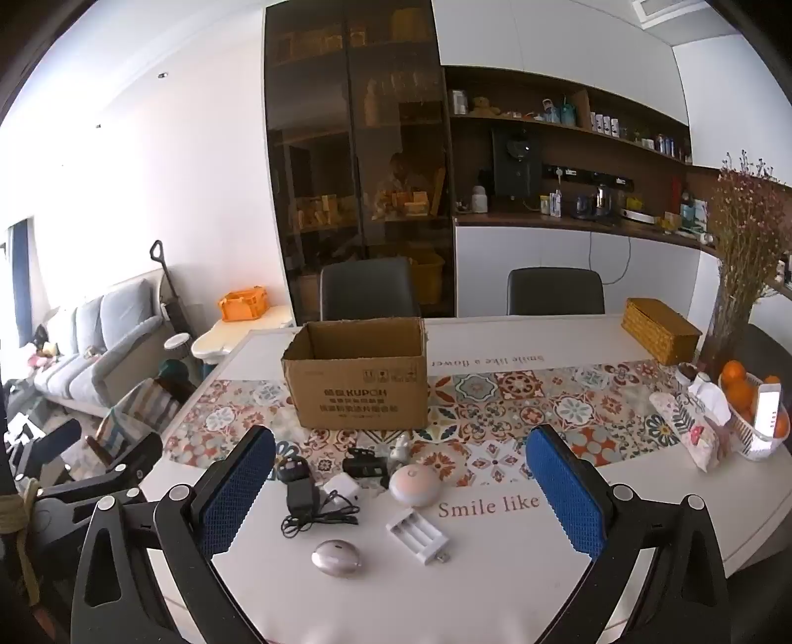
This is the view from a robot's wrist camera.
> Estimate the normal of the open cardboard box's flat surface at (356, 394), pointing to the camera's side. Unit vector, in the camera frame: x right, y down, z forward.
x=-0.06, y=0.43, z=-0.90
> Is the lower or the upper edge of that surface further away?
lower
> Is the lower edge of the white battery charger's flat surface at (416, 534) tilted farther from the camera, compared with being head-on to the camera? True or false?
false
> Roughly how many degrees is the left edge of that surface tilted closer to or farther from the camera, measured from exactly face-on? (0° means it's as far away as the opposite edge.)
farther by 3 degrees
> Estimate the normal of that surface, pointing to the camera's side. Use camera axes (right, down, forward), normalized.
x=-0.10, y=-0.88, z=-0.47
